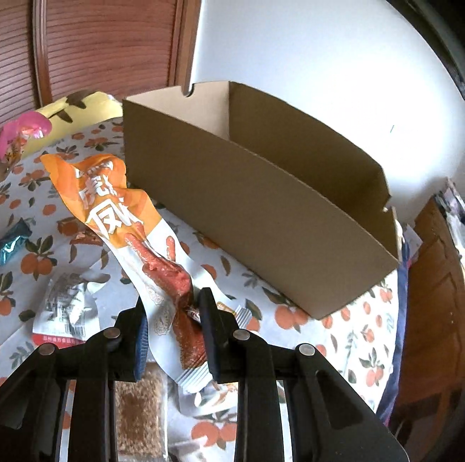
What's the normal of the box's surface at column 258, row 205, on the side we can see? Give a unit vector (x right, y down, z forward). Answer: [-0.51, 0.57, -0.64]
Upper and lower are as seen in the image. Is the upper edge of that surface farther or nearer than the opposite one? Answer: nearer
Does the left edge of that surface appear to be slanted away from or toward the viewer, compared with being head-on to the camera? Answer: away
